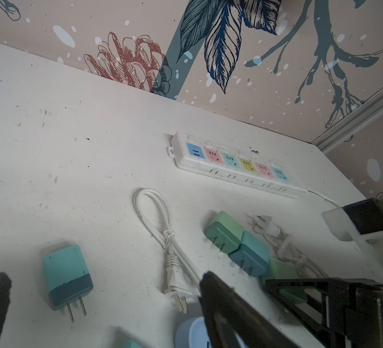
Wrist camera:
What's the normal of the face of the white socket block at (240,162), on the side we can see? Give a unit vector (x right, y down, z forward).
(0.55, -0.61, -0.57)
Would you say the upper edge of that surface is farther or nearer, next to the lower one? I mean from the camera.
Farther
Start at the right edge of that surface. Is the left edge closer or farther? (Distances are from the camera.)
Closer
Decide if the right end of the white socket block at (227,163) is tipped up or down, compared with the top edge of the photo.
Down
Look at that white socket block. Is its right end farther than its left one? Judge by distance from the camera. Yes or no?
Yes
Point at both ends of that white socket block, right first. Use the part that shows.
(308,188) and (168,146)
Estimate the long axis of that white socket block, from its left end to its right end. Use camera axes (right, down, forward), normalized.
(0.81, 0.23, 0.54)
